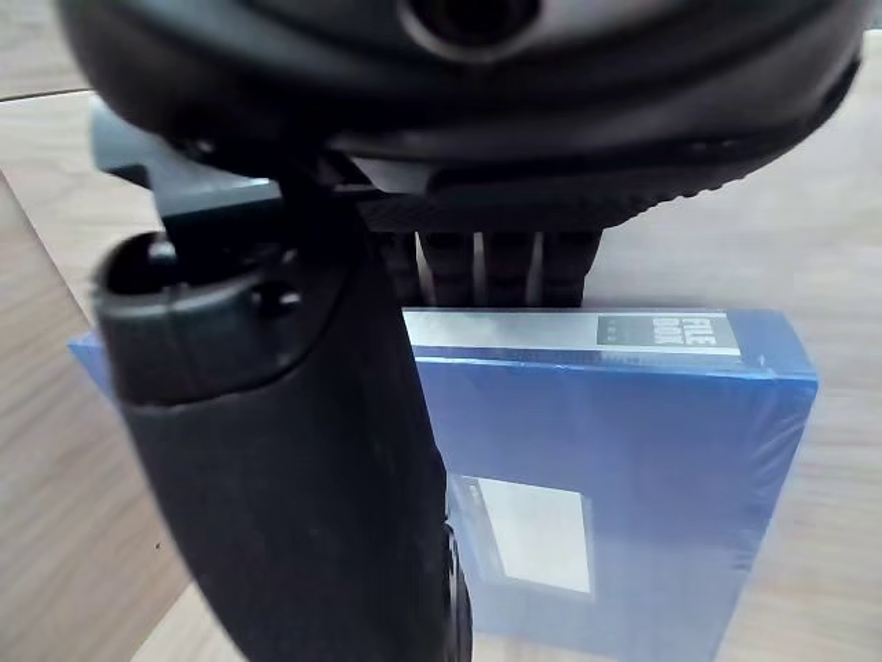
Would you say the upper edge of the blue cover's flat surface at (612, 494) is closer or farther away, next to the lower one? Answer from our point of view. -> Closer.
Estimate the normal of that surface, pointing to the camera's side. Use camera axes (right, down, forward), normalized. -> [-0.23, 0.58, -0.78]
